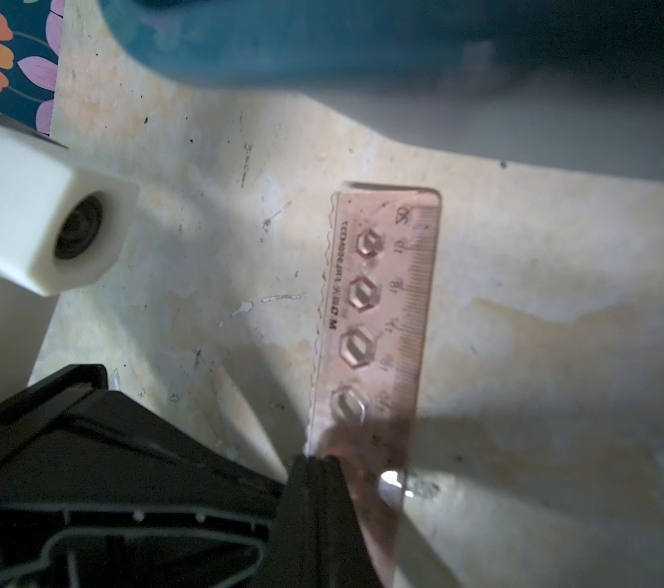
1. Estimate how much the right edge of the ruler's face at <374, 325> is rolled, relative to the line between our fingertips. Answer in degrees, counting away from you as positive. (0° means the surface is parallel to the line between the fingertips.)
-39
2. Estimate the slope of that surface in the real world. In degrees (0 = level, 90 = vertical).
1 deg.
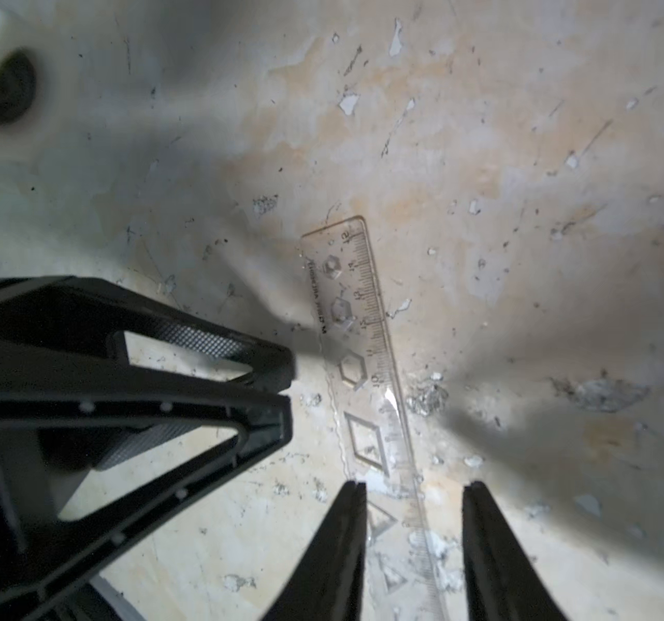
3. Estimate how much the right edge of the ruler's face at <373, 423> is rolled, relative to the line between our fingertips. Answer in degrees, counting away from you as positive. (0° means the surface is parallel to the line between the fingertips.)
-25
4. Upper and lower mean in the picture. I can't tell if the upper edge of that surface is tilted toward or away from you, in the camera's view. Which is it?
Toward.
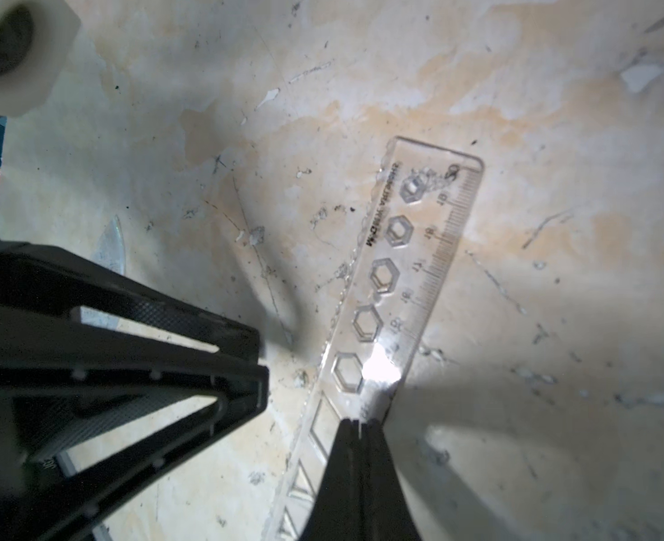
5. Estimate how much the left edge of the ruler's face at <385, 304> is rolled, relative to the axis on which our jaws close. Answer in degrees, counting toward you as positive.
-29
